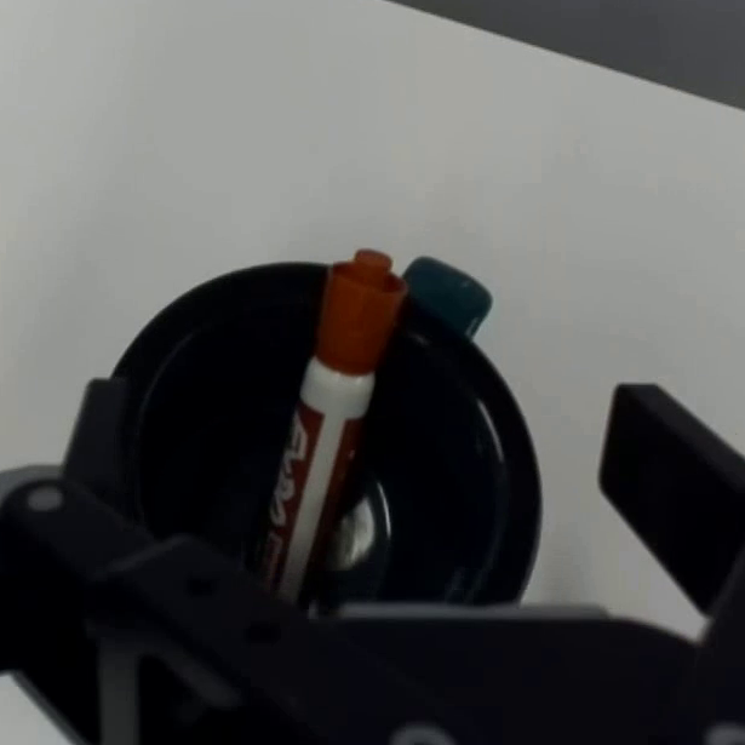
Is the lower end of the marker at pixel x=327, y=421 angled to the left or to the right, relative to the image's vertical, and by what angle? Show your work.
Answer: Ends: lower x=279, y=597; upper x=374, y=251
Result: 15 degrees left
